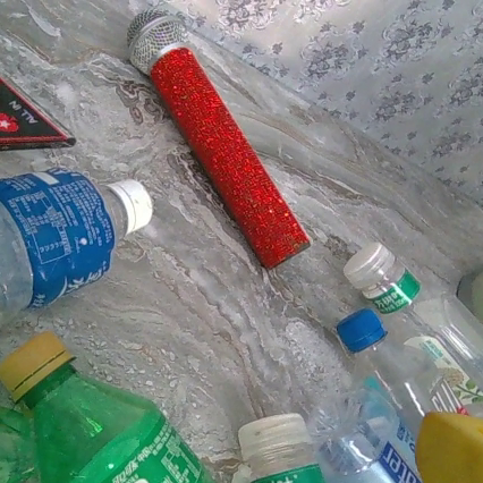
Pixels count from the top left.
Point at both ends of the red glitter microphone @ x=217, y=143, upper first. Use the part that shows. x=140, y=12 and x=286, y=260
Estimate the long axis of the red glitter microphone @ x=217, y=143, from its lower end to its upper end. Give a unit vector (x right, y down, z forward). [-0.50, -0.86, 0.10]
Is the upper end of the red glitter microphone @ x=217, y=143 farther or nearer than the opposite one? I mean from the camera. Farther.
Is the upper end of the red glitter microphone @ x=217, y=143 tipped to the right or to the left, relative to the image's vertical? To the left.
